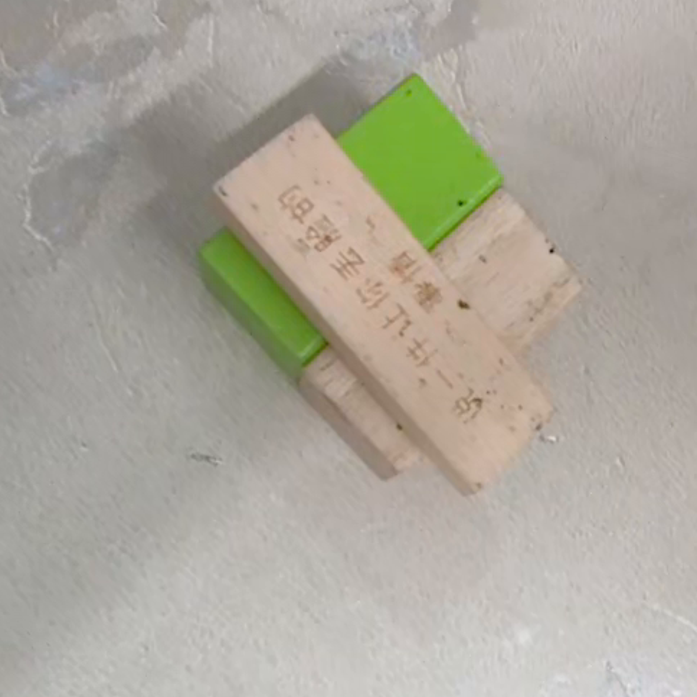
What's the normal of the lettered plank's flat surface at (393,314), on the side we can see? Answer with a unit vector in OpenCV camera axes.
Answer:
x=0.08, y=-0.17, z=-0.98
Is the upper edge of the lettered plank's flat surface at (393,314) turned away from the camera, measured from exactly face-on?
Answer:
Yes
